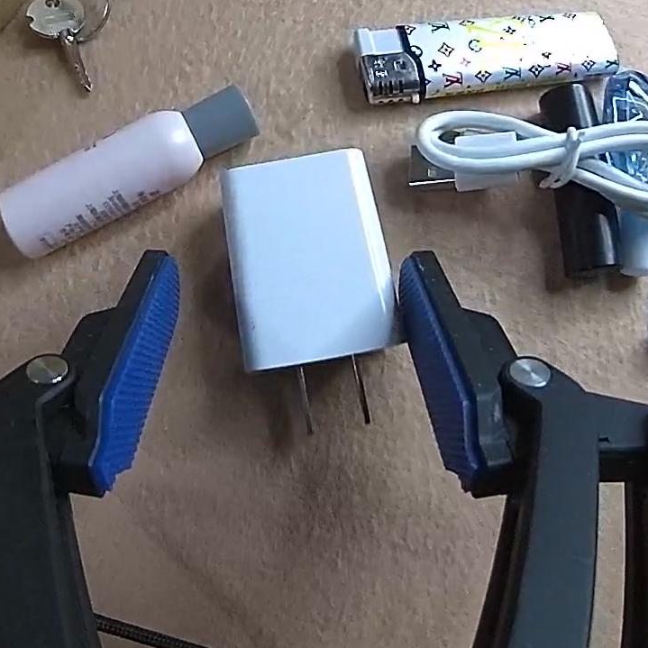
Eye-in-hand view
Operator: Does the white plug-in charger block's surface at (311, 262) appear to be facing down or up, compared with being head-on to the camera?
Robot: up
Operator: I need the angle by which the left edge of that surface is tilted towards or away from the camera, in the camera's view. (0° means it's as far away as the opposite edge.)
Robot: away from the camera by 1°
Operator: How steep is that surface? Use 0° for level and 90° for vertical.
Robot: 1°
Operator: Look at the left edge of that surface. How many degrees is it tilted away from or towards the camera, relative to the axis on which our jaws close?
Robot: away from the camera by 4°
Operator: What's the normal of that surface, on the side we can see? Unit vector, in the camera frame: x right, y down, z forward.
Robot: x=0.00, y=-0.09, z=-1.00
